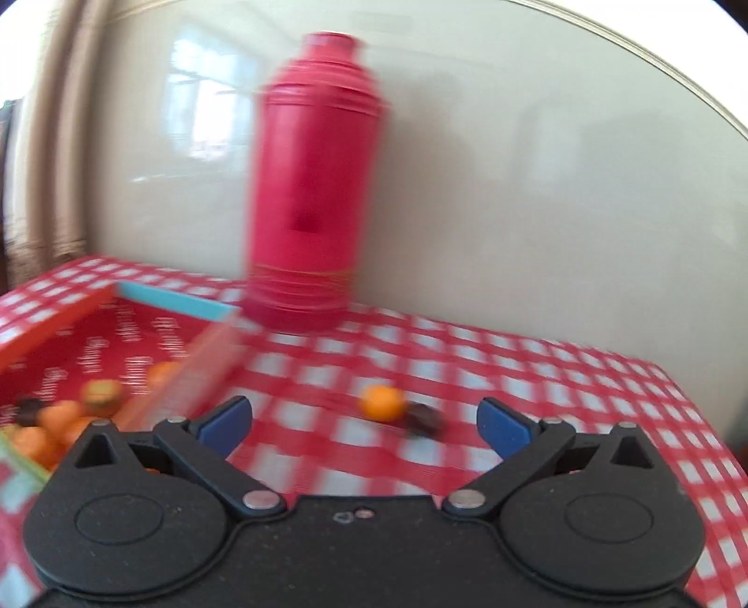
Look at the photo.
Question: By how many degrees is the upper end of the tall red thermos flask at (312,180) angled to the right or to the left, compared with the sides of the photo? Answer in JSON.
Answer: {"direction": "right", "degrees": 7}

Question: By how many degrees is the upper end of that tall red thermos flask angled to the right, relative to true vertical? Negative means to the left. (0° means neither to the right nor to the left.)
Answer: -1

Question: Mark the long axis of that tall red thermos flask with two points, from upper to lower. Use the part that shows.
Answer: (335,33) and (298,332)

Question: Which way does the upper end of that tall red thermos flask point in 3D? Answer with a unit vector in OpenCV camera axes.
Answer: (0.16, -0.90, -0.40)

